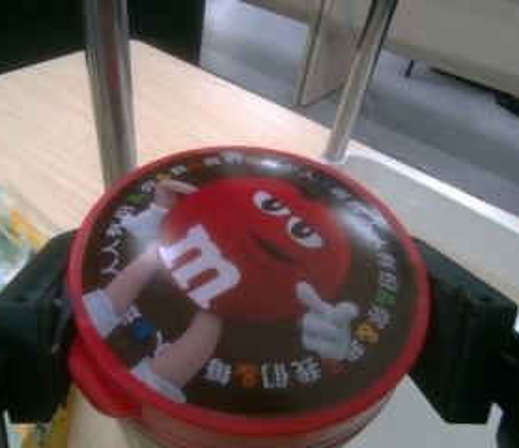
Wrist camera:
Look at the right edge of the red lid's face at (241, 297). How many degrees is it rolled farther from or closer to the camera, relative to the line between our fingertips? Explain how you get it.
Normal (right, down, forward): [0.15, -0.66, -0.74]
Line between the fingertips: [0.99, 0.01, 0.17]
Result: Farther by 1°.
